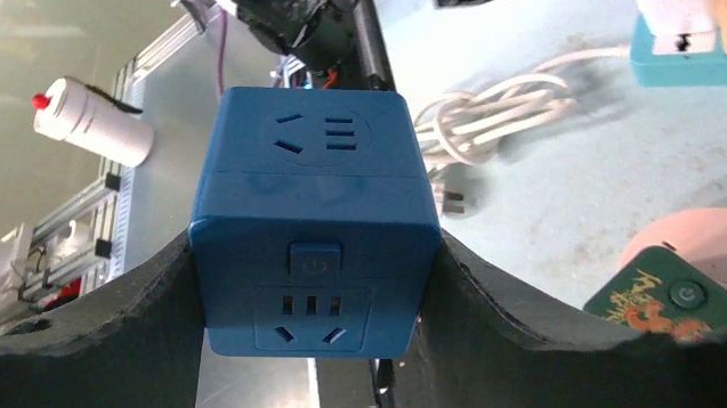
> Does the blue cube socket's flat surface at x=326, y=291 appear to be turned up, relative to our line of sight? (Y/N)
N
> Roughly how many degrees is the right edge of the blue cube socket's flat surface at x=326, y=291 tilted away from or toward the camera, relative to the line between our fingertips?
1 degree away
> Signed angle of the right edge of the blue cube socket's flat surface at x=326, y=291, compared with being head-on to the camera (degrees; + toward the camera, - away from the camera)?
-2
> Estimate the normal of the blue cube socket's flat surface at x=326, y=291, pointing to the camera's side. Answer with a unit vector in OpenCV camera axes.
[0.08, 0.66, -0.75]
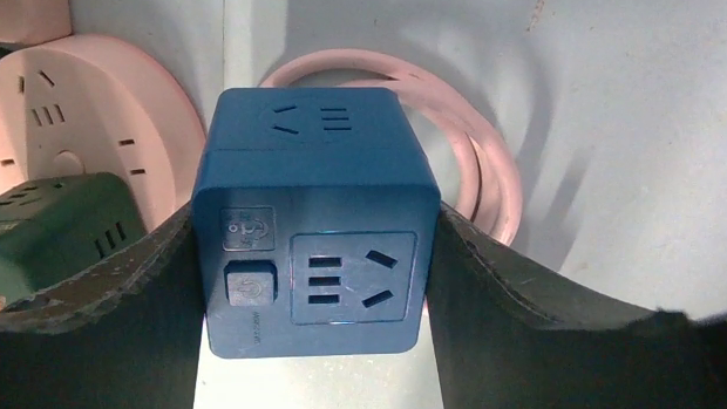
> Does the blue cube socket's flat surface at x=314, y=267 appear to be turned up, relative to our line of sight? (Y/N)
N
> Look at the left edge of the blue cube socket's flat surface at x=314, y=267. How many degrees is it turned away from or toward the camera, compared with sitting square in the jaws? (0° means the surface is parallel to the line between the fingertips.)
3 degrees toward
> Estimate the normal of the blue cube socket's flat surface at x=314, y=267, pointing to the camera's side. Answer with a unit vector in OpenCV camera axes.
[0.13, 0.54, -0.83]
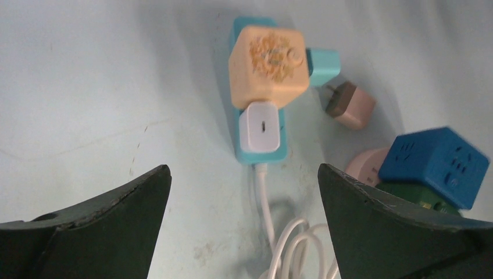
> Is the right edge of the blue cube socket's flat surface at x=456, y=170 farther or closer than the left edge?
farther
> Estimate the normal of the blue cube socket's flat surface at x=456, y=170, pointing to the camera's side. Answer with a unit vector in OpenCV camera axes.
[0.19, -0.16, -0.97]
